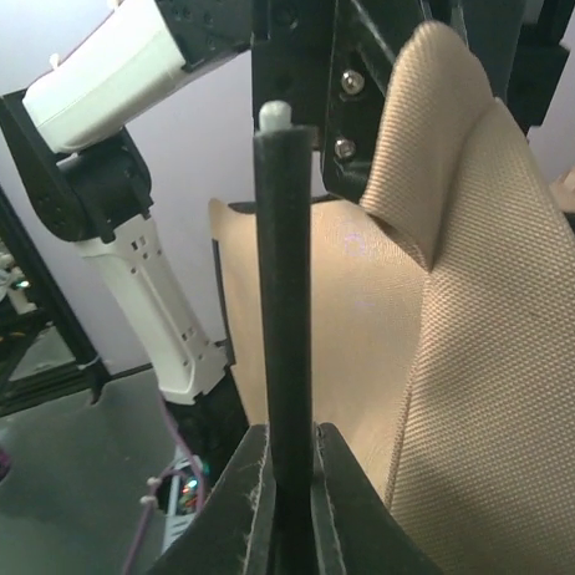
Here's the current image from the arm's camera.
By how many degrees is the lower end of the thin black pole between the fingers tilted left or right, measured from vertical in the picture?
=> 1° right
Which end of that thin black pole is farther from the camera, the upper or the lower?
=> the lower end
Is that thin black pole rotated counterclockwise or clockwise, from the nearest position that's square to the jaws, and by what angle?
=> 1° counterclockwise
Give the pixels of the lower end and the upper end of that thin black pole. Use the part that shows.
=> (293, 574) and (283, 102)
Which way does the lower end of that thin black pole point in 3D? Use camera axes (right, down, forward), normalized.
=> [0.02, 0.94, 0.35]
